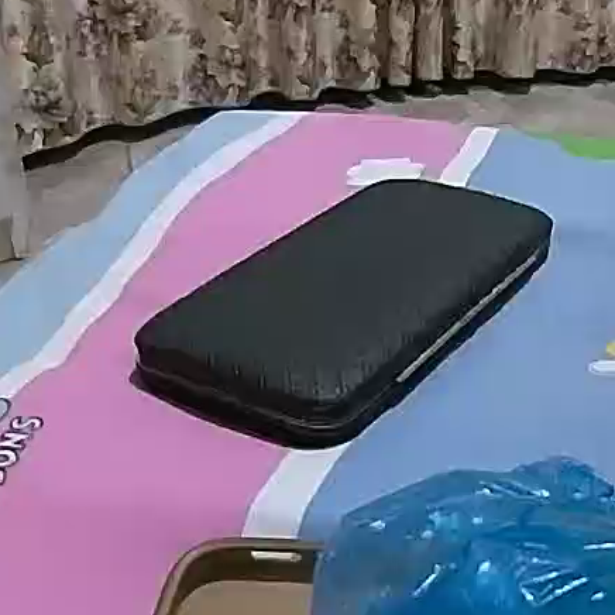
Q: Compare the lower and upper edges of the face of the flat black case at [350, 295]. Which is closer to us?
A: The lower edge.
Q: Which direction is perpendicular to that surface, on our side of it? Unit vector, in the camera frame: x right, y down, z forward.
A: (-0.03, -0.87, -0.50)
